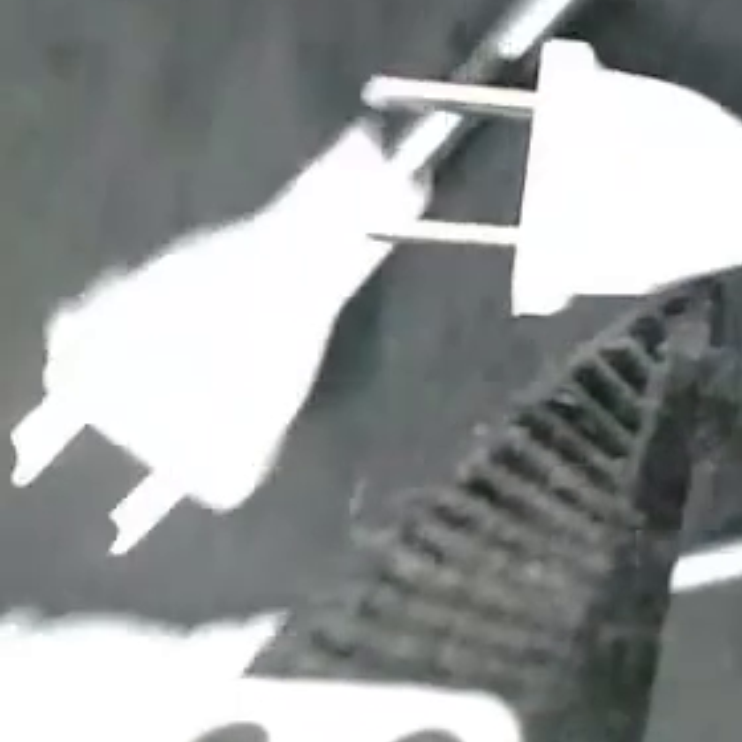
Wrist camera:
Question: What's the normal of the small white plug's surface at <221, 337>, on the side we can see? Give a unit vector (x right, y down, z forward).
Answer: (-0.34, 0.60, -0.72)

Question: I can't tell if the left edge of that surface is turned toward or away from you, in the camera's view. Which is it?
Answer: away from me

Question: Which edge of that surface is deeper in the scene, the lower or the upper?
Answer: the lower edge

